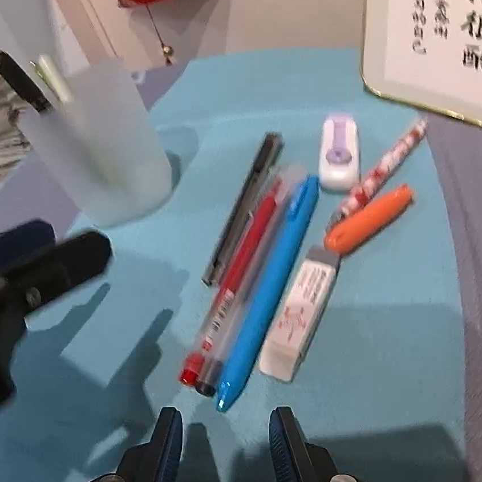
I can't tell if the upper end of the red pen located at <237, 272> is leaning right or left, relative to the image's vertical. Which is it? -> Right.
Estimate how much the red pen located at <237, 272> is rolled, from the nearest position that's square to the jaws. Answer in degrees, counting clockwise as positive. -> 28
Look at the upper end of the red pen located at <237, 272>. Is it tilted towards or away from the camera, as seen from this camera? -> Away from the camera.
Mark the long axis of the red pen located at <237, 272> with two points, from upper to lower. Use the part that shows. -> <290, 160> and <184, 384>
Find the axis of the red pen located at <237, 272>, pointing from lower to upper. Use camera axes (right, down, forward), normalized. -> x=0.37, y=-0.75, z=0.55
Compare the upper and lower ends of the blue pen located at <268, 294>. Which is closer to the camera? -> The lower end.
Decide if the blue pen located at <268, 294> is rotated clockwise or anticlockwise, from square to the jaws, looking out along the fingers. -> Clockwise.
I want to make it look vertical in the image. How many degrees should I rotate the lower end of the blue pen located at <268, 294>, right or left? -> Turn it 22 deg right.
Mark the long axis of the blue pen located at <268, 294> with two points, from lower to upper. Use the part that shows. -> <220, 411> and <314, 176>
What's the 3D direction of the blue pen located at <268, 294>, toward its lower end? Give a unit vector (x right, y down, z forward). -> x=-0.36, y=0.75, z=-0.56
